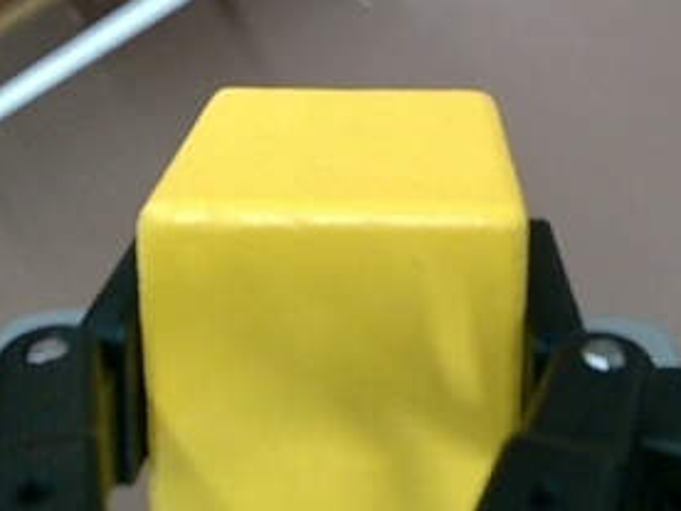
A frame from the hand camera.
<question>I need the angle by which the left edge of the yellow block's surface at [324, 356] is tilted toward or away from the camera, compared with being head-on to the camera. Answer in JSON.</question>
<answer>{"direction": "away", "degrees": 6}</answer>
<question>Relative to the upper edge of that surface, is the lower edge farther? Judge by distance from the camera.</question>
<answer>yes</answer>
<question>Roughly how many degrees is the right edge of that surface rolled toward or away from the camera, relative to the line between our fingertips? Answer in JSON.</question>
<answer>{"direction": "toward", "degrees": 1}</answer>
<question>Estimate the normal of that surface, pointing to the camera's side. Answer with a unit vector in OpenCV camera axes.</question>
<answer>[-0.09, 0.41, -0.91]</answer>
